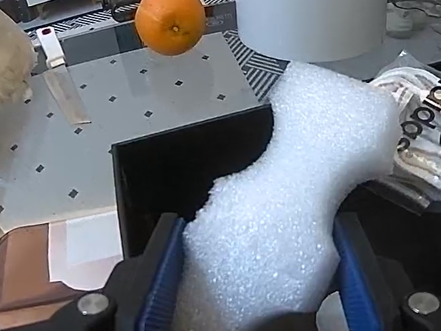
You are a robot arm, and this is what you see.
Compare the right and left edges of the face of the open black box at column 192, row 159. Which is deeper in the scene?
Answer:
The right edge
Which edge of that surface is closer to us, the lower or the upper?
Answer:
The upper edge
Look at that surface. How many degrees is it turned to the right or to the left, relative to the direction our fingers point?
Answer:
16° to the right
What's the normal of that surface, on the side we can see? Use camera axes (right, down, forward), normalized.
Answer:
[0.21, 0.34, -0.92]
